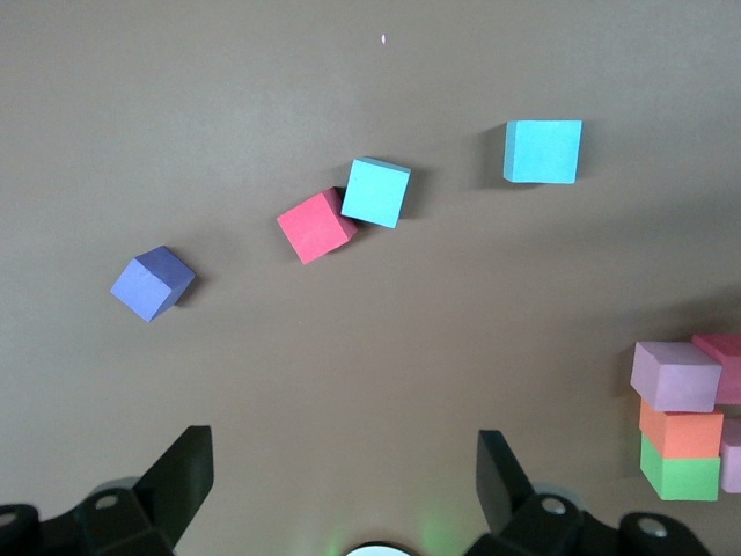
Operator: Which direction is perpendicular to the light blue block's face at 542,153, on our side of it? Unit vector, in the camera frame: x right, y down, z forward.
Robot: (-0.13, 0.30, -0.95)
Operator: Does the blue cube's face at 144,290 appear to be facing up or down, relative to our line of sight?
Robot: Down.
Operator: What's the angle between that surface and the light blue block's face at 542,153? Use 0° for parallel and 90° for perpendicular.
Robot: 1 degree.
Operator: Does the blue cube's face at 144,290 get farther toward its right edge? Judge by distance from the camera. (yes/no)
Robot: No.
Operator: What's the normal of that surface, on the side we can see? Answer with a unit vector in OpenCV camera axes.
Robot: (-0.12, 0.30, -0.95)
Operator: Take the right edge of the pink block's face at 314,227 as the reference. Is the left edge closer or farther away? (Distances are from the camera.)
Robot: Farther away.
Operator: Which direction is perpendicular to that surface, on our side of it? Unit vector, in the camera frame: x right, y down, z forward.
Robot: (-0.12, 0.30, -0.94)
